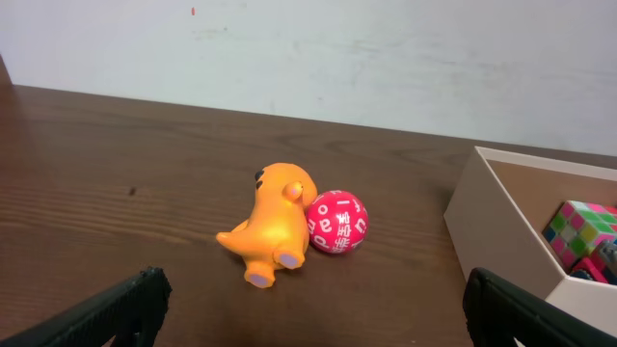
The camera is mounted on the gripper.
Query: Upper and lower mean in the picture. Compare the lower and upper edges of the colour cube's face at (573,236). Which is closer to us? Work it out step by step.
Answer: Normal (right, down, forward): x=-0.98, y=-0.18, z=0.05
Result: lower
